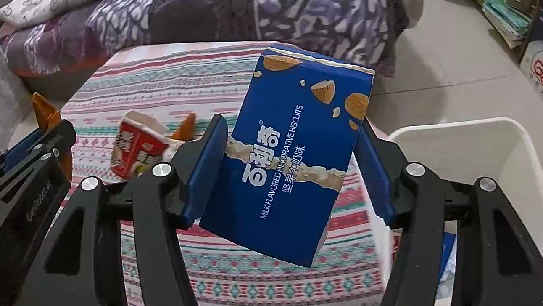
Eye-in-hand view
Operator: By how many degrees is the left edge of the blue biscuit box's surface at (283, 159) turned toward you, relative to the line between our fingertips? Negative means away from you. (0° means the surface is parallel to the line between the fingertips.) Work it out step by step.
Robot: Normal (right, down, forward): x=-0.16, y=-0.05, z=-0.99
Line between the fingertips: x=1.00, y=0.02, z=-0.07
Result: -5
